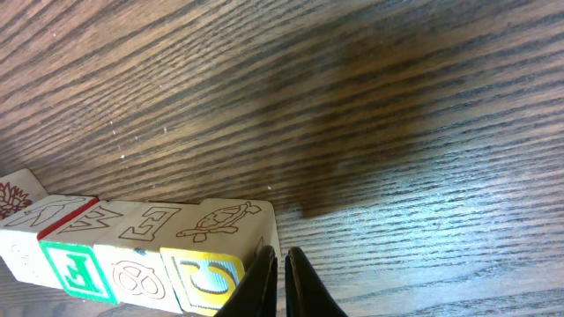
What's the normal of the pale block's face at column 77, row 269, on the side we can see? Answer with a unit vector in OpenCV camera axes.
x=-0.28, y=0.40, z=-0.87
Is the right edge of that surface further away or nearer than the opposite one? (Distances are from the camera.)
Nearer
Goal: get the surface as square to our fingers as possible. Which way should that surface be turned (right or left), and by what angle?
Turn it right by 17°
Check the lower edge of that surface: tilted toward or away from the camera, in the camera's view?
Away from the camera
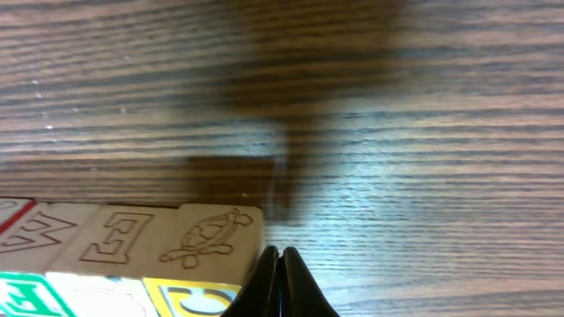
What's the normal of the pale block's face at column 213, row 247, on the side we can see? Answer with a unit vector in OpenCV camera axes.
x=-0.05, y=-0.81, z=-0.58
